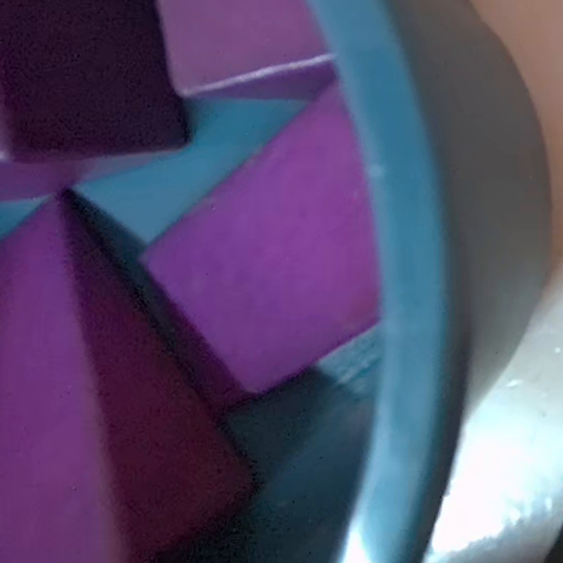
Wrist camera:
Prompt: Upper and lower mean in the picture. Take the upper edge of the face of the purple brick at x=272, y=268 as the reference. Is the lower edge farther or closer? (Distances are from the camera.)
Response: farther

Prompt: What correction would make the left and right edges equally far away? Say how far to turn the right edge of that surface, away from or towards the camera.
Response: turn it 48 degrees away from the camera

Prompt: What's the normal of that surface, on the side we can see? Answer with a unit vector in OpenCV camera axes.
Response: (-0.72, 0.27, -0.64)

